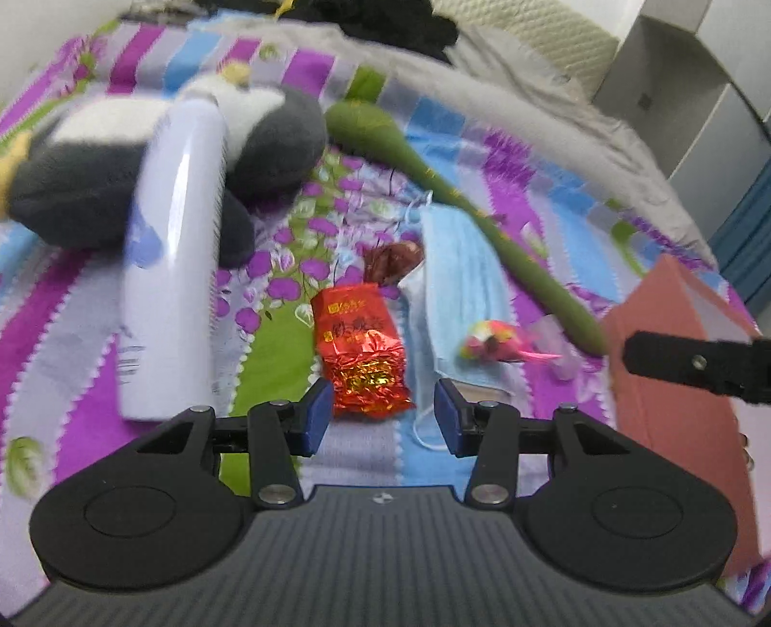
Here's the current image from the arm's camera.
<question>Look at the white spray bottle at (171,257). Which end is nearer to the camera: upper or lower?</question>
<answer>The lower end</answer>
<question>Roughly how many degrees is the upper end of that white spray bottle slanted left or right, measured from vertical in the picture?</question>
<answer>Right by 4°</answer>
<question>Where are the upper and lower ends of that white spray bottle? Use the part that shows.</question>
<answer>(198,95) and (174,422)</answer>
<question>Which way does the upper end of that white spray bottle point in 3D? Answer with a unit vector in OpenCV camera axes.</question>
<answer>(-0.13, -0.97, 0.21)</answer>
